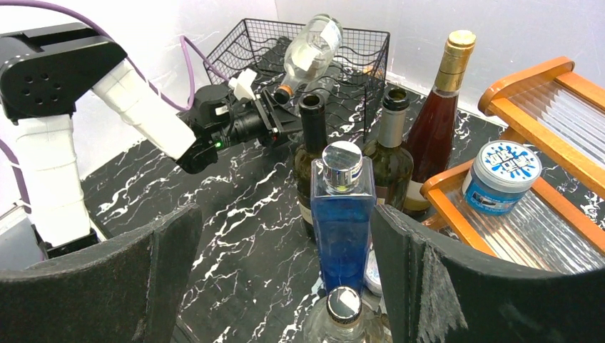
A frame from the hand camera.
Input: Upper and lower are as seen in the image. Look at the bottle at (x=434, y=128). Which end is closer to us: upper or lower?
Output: The upper end
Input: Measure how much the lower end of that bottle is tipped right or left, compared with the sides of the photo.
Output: Left by 16 degrees
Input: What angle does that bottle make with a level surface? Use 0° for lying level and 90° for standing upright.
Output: 82 degrees
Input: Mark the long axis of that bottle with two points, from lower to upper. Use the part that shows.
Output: (x=409, y=215) and (x=462, y=30)
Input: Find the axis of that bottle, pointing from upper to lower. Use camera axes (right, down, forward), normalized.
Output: x=0.07, y=0.71, z=0.70
